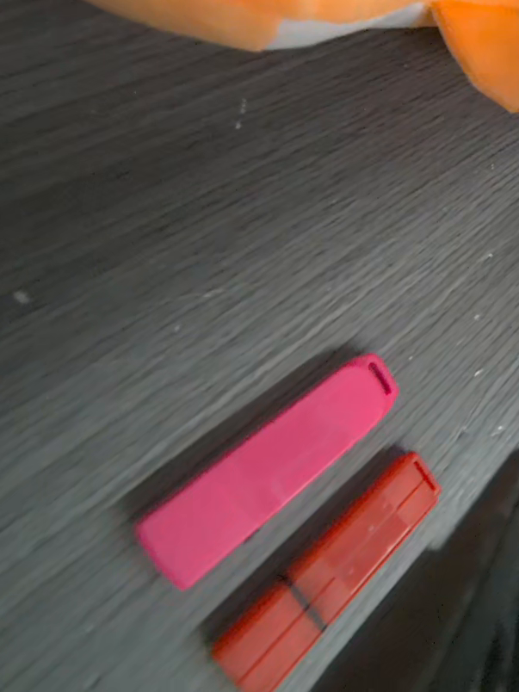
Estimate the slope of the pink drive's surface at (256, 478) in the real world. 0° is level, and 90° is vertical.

1 degree

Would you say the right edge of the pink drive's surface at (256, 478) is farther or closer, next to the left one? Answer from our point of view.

farther

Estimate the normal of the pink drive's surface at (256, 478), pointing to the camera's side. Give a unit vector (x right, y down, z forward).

[0.23, -0.02, -0.97]

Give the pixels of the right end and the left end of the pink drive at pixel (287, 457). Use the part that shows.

(390, 373) and (156, 565)

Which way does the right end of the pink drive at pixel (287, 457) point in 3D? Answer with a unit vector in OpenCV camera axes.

[0.82, -0.54, 0.20]

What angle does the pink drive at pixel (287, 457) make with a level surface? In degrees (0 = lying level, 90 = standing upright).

1 degree

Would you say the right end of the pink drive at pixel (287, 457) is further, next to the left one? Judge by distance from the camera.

yes

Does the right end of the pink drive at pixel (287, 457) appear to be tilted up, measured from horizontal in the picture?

yes

